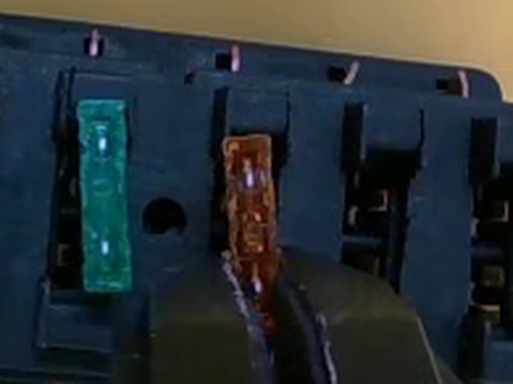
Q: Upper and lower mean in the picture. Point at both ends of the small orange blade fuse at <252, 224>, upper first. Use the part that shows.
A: <245, 136> and <260, 311>
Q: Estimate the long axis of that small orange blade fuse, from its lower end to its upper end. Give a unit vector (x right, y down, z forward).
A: [-0.07, -0.77, 0.64]
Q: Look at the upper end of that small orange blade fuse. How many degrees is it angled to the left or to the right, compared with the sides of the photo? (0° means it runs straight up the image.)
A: 5° to the left
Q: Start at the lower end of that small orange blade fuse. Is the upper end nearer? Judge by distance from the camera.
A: nope
